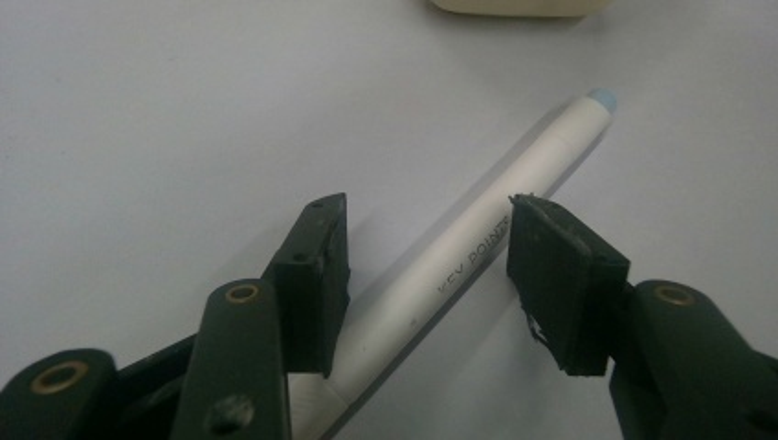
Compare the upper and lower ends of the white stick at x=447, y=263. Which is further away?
the upper end
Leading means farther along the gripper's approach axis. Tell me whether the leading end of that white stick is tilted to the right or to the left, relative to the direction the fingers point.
to the right
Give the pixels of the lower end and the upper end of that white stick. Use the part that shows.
x=290, y=432 and x=606, y=90
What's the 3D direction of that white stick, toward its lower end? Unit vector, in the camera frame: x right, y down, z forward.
(-0.68, 0.64, -0.34)
